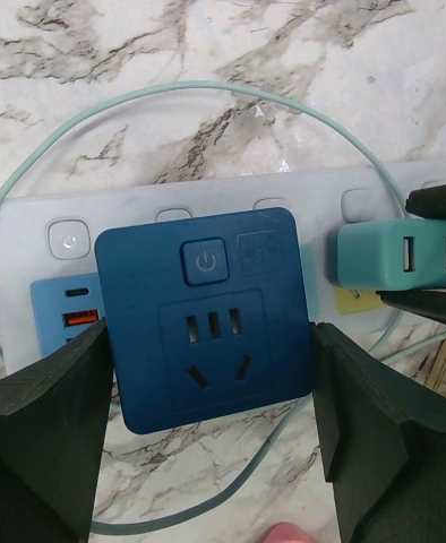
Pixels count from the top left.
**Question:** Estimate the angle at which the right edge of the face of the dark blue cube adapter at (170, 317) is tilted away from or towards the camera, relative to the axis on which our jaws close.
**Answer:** 13° away

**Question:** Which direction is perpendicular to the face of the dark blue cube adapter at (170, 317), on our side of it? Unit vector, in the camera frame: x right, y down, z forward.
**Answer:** [0.19, 0.02, -0.98]

